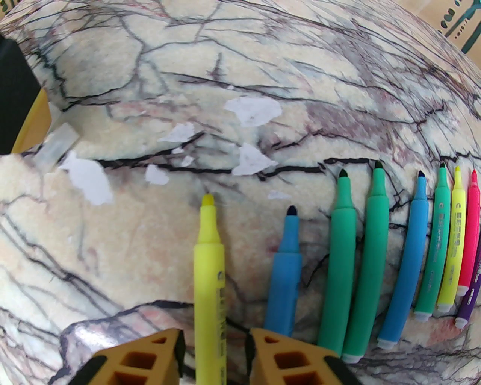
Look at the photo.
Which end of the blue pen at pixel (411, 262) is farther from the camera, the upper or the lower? Upper
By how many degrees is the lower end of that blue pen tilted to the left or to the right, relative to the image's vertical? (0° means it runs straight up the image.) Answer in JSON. {"direction": "left", "degrees": 12}
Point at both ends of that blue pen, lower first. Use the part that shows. (384, 348) and (421, 171)
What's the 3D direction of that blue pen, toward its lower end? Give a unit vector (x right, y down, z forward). [-0.36, 0.88, -0.31]
